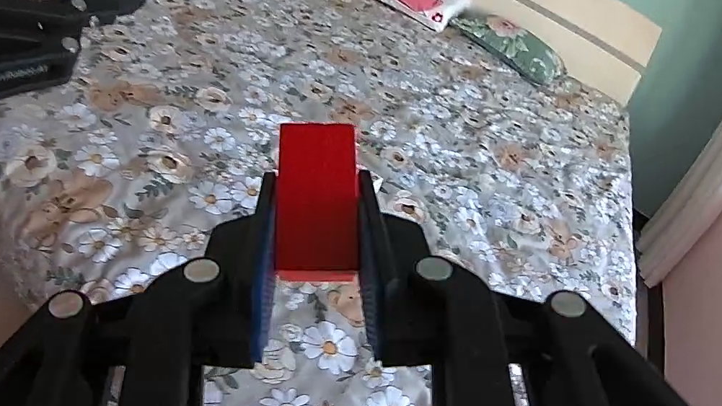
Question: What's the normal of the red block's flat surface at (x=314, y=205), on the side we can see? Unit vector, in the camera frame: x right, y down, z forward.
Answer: [0.22, -0.15, -0.96]

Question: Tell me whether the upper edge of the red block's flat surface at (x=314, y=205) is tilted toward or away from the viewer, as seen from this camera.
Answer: Away

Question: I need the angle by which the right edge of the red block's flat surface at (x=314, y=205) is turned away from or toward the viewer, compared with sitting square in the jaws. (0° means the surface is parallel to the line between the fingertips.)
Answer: 7° away

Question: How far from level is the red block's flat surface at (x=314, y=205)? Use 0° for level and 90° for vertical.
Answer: 38°

